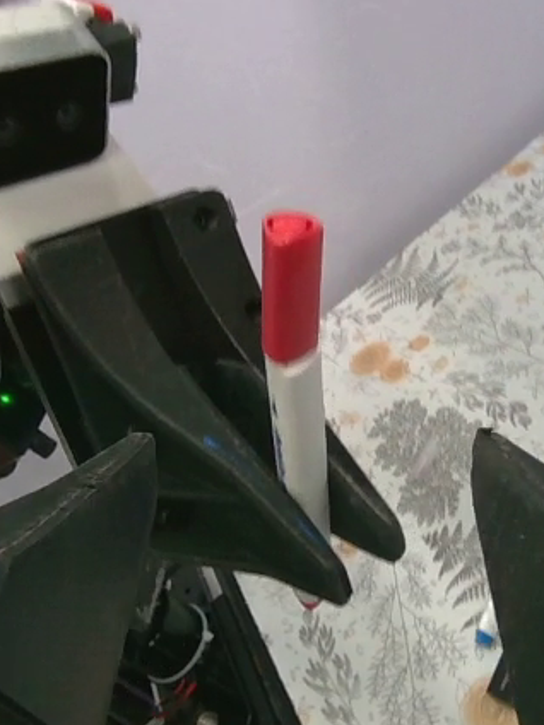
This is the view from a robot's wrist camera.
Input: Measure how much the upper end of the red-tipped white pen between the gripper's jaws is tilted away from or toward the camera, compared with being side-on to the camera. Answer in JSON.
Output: {"direction": "toward", "degrees": 39}
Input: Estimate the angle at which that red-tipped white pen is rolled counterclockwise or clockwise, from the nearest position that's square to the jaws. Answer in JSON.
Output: {"direction": "counterclockwise", "degrees": 2}
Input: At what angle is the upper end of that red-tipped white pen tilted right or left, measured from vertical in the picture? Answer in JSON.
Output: {"direction": "left", "degrees": 4}
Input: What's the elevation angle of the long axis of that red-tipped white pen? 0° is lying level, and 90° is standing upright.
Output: 61 degrees.
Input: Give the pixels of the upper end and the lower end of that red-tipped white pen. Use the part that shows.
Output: (283, 212) and (308, 537)
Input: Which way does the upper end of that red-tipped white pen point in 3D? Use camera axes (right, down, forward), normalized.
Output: x=-0.08, y=-0.81, z=-0.58
